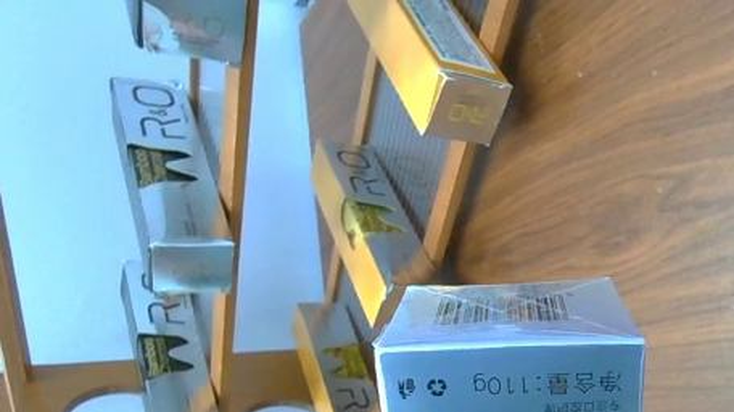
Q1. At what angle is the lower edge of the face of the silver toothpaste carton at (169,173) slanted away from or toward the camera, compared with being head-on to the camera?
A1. 54 degrees toward the camera

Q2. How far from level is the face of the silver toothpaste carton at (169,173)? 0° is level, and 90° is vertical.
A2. 85 degrees

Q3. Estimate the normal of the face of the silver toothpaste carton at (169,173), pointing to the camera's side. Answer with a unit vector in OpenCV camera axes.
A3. (0.17, -0.78, -0.60)

